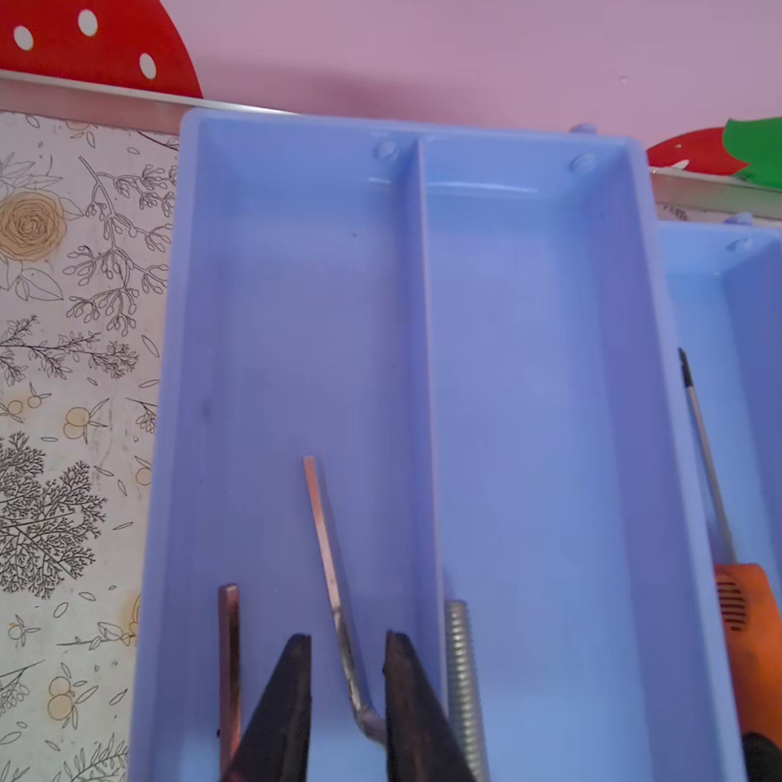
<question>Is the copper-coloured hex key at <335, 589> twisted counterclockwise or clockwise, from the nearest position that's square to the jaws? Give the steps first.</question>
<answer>Ends: upper <306, 456>; lower <370, 751>
Axis, lower to upper (right, down, forward): [-0.26, -0.95, 0.17]
Fingers: [-0.09, -0.43, 0.90]
Result: Counterclockwise.</answer>
